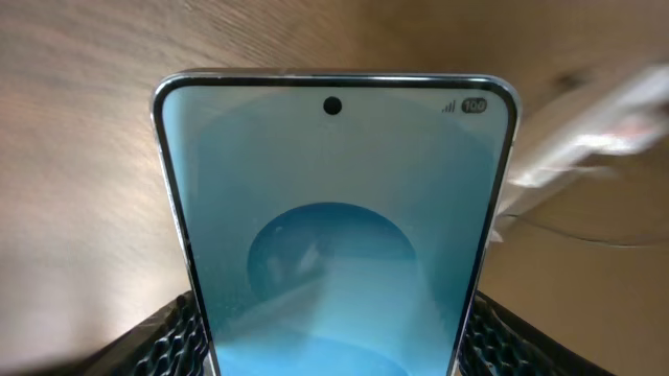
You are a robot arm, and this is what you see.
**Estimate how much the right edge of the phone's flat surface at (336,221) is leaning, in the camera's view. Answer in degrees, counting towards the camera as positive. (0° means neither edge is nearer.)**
1

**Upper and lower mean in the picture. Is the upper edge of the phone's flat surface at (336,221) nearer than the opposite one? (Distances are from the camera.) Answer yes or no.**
yes

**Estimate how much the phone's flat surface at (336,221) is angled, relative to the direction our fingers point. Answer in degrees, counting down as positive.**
0

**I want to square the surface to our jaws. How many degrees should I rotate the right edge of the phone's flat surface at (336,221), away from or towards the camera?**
turn it away from the camera by 1 deg

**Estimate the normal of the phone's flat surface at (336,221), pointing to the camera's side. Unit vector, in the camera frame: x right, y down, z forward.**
[-0.02, 0.45, -0.90]

